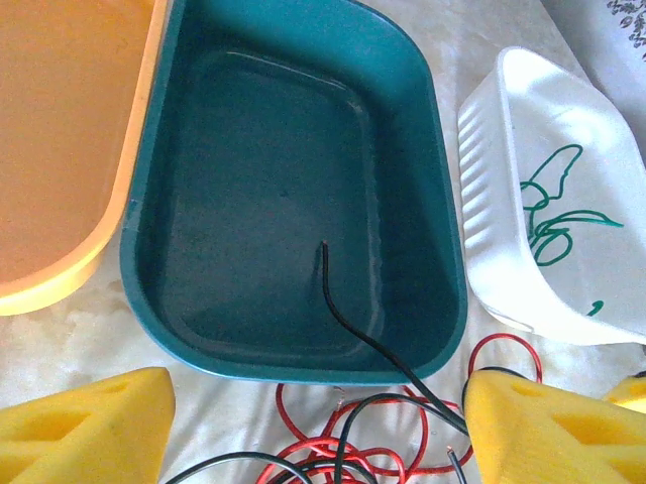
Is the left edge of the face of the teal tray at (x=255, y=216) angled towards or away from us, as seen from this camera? towards
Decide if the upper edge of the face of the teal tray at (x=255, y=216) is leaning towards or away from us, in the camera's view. away
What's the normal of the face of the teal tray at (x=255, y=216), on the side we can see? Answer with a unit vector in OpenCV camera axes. [0.41, -0.37, -0.83]
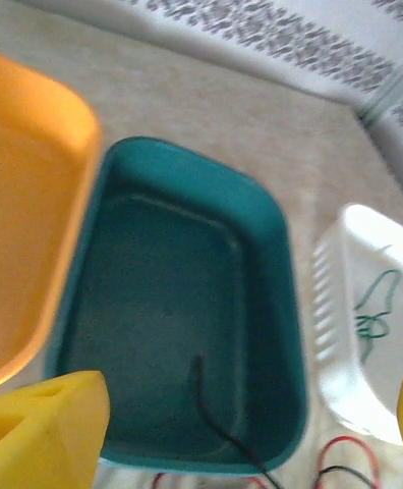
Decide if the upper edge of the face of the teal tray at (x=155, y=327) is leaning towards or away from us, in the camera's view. away
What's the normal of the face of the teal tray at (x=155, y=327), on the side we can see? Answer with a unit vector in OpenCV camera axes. [0.43, -0.54, -0.72]
